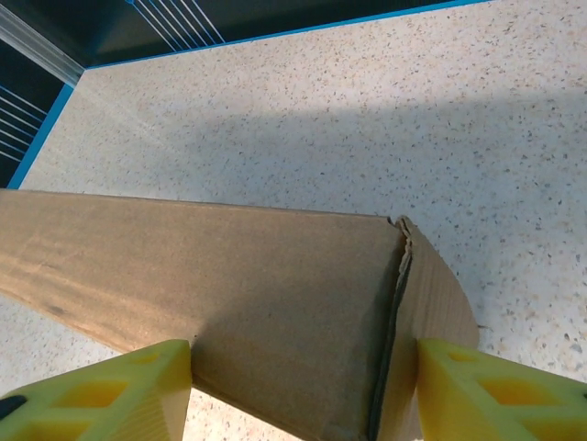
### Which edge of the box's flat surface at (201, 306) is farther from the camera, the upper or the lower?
upper

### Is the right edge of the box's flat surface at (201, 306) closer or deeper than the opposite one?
closer

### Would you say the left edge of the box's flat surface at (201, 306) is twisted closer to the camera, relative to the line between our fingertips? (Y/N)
N

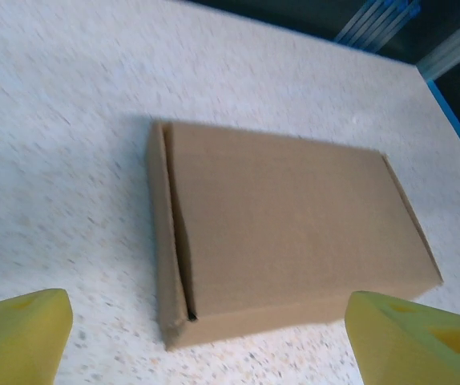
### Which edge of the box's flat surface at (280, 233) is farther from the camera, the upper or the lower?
upper

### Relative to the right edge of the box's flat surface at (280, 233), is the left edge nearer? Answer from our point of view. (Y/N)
Y

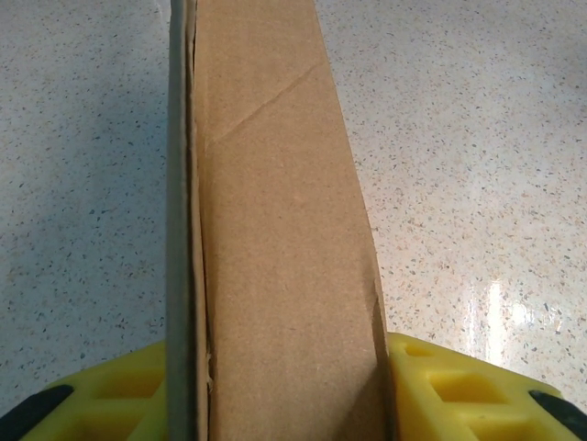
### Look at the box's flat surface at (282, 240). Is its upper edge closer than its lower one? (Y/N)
N

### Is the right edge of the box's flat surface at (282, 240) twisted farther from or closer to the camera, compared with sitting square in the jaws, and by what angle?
farther by 11°

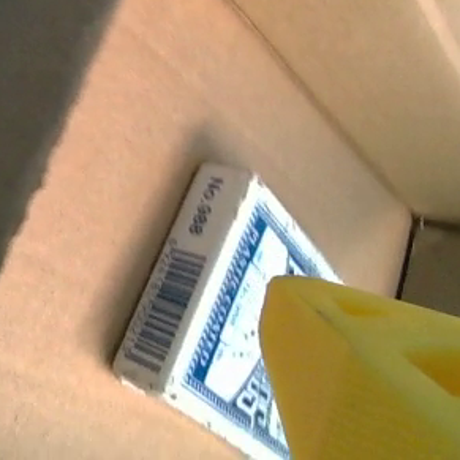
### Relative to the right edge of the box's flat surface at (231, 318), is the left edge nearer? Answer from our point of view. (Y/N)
Y

